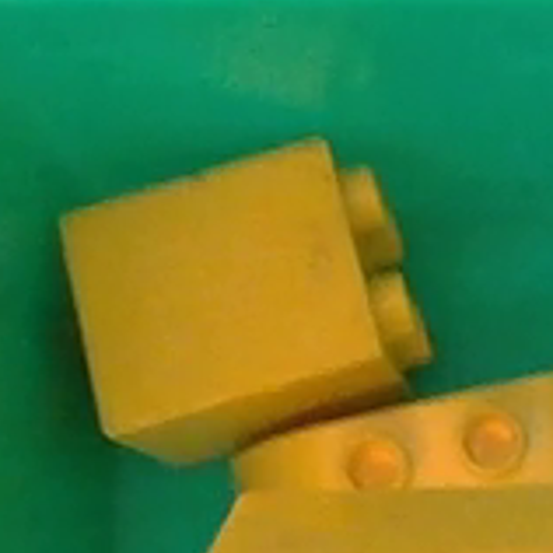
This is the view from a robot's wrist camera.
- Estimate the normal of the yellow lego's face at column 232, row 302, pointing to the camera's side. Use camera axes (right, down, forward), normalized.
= [-0.22, -0.23, -0.95]
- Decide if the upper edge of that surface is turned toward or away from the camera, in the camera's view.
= away
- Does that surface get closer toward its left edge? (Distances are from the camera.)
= no
